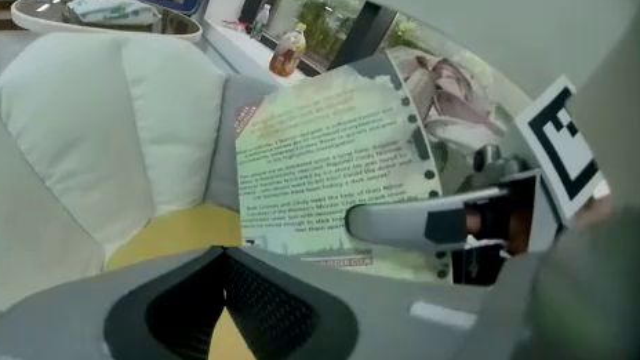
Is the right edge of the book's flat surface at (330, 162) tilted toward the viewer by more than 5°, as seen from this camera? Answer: yes
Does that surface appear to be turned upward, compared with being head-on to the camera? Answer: yes
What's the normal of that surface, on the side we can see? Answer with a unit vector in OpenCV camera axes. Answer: [-0.27, -0.13, -0.95]
